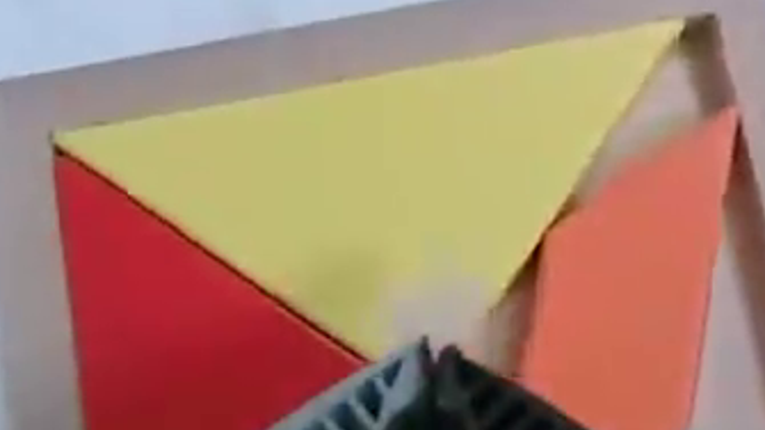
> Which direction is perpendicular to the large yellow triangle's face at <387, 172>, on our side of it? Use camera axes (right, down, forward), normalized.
(-0.12, -0.21, -0.97)
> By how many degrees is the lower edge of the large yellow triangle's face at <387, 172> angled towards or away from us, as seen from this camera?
Towards us by 15 deg.
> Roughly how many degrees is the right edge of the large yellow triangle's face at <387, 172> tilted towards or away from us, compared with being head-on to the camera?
Towards us by 7 deg.
